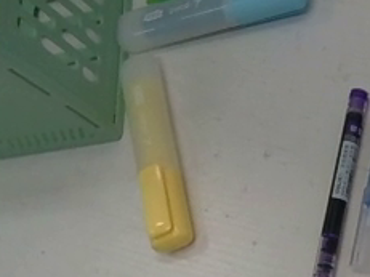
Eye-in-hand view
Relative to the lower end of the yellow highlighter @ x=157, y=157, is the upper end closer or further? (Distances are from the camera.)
Further.
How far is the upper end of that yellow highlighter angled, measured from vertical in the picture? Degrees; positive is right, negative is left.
-11
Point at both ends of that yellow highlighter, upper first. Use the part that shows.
x=138, y=55 and x=175, y=251
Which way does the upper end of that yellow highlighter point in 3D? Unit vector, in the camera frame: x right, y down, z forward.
[-0.13, -0.80, 0.59]
